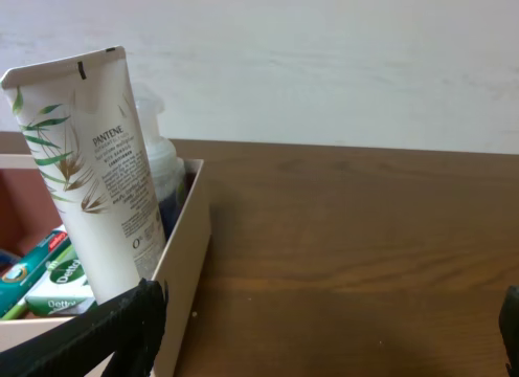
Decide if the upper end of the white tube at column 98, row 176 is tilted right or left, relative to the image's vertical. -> Left
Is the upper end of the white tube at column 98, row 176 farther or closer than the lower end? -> Closer
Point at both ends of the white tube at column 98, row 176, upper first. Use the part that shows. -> column 59, row 47 and column 133, row 291
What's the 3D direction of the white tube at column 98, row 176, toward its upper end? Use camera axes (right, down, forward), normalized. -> [-0.10, -0.92, -0.38]
